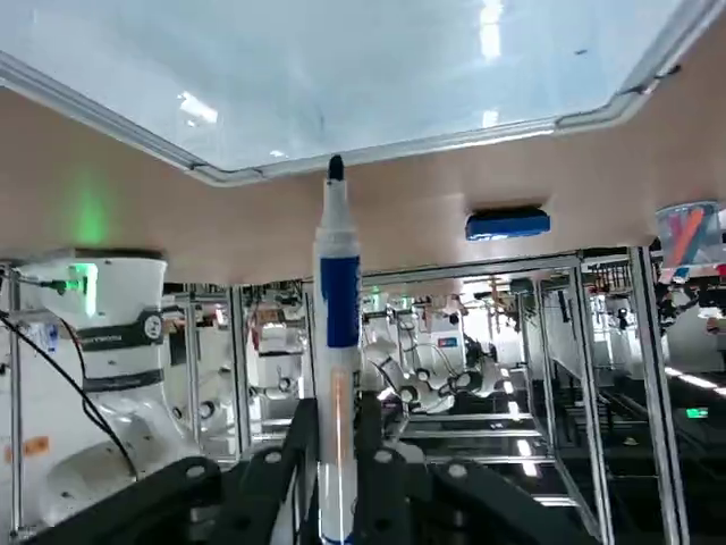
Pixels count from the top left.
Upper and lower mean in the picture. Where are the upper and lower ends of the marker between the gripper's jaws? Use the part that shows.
(336, 156) and (336, 543)
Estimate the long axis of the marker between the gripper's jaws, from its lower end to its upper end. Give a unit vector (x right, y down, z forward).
[0.01, -0.98, -0.18]
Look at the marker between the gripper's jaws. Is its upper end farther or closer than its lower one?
Closer
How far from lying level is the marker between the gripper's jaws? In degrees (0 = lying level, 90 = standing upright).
75 degrees
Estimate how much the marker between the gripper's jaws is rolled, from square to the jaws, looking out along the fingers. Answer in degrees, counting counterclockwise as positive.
-1
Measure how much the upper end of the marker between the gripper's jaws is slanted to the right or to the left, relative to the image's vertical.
0 degrees
